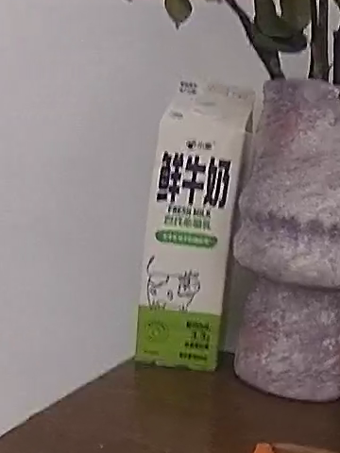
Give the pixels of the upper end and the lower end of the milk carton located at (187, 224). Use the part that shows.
(208, 82) and (176, 367)
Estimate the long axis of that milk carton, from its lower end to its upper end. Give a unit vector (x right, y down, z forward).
[0.09, -0.99, -0.11]
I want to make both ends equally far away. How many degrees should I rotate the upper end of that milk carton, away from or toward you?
turn it away from me by 6°
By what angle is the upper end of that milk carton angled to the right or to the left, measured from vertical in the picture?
to the right by 6°
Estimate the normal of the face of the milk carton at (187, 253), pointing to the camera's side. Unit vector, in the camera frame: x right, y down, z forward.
[-0.21, 0.09, -0.97]
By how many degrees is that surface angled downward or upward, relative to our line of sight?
downward by 8°
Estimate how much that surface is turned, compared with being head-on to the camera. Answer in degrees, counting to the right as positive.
-11
